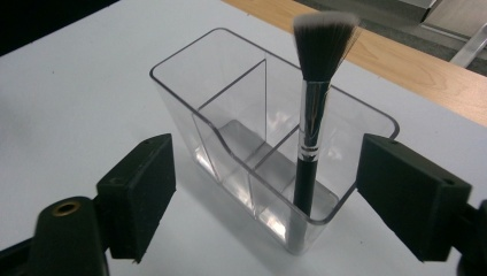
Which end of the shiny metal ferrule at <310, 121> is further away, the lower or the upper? the lower end
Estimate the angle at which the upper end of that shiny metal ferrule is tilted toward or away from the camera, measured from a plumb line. 23 degrees away from the camera
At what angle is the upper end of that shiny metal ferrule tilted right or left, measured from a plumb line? 8 degrees left
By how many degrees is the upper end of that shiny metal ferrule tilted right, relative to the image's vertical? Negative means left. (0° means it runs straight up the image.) 5
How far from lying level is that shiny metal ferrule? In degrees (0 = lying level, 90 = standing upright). 66 degrees
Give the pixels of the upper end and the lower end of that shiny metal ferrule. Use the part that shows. <314, 81> and <307, 160>
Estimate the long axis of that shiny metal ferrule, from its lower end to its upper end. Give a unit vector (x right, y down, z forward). [-0.06, -0.84, -0.53]
